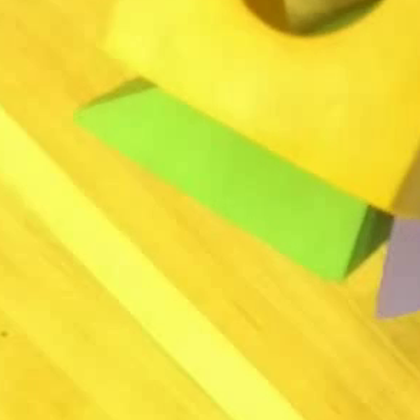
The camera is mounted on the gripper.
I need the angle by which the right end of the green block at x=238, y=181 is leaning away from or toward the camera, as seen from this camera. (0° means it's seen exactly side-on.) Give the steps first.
Ends: right x=371, y=262; left x=92, y=90
Axis, left to right (right, down, forward): x=0.77, y=0.49, z=-0.40
Result: 24 degrees toward the camera
